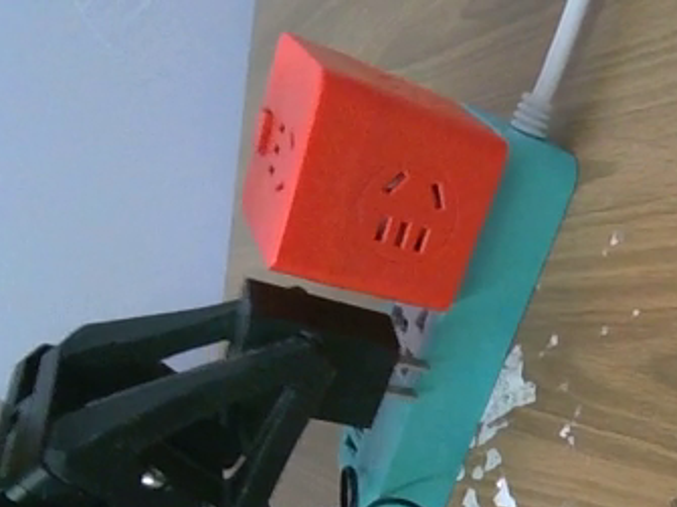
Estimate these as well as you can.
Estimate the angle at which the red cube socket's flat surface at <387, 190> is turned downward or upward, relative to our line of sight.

15° down

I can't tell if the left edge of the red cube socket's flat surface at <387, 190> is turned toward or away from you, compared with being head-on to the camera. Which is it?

Toward

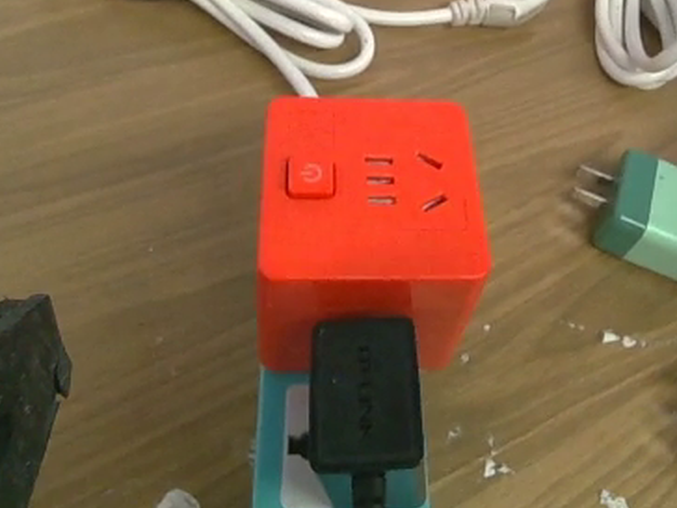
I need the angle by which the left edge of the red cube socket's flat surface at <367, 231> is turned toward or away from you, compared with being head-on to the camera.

7° toward

